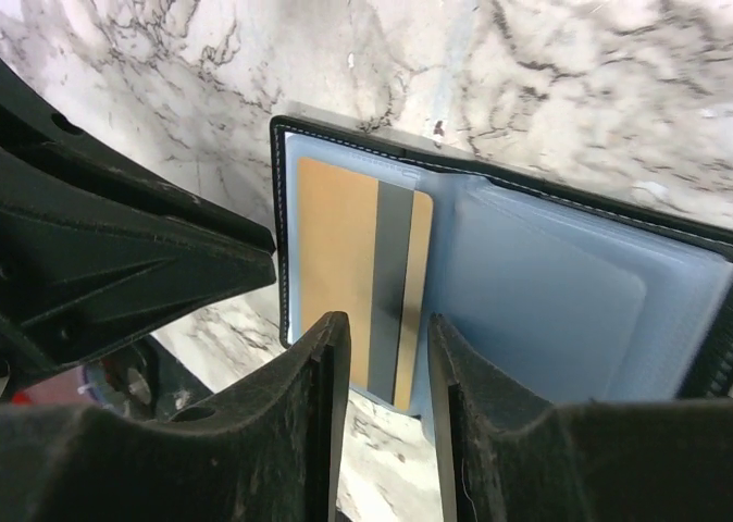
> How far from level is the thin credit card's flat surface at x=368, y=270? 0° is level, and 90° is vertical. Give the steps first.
Normal (right, down, forward): [-0.62, 0.32, -0.72]
Up: [-0.64, 0.32, -0.70]
Result: 2°
